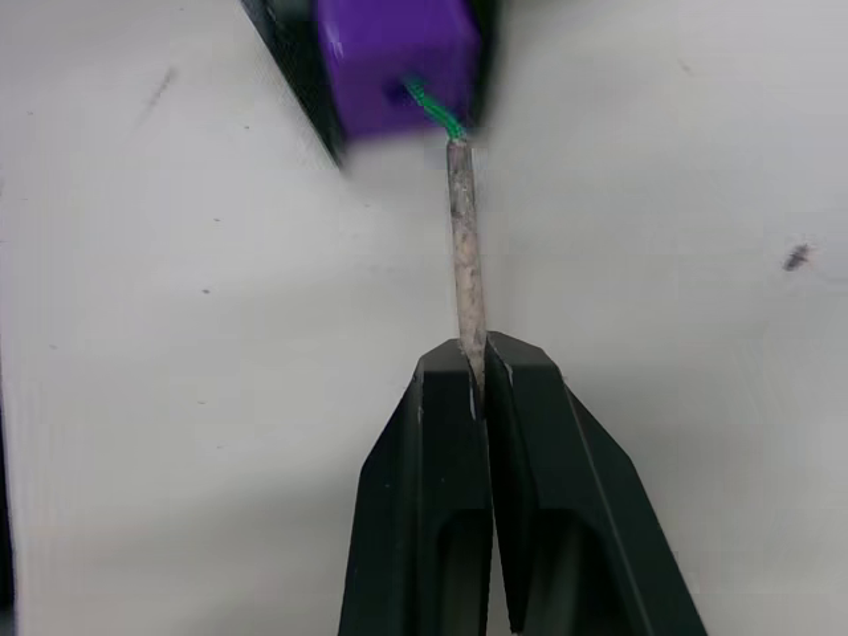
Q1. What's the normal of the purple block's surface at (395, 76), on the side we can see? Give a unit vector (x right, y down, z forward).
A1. (0.21, 0.90, -0.37)

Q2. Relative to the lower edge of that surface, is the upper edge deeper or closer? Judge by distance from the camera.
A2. Closer

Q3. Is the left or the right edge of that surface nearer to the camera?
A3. Left

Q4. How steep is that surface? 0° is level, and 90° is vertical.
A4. 88 degrees

